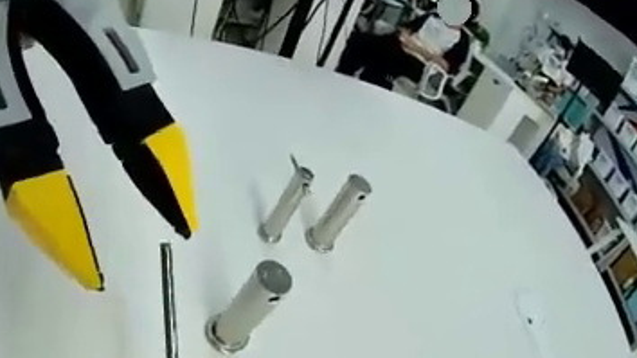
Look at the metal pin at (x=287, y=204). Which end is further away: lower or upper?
The lower end
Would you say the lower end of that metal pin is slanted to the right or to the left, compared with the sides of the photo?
To the left
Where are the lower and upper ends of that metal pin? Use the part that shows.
(x=264, y=240) and (x=310, y=168)
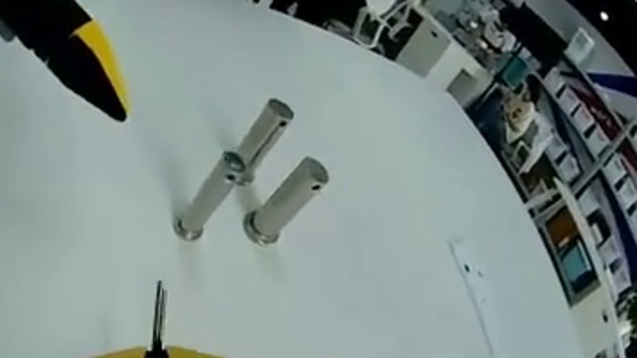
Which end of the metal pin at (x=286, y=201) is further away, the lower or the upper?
The lower end
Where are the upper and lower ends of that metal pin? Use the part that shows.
(x=320, y=163) and (x=251, y=238)
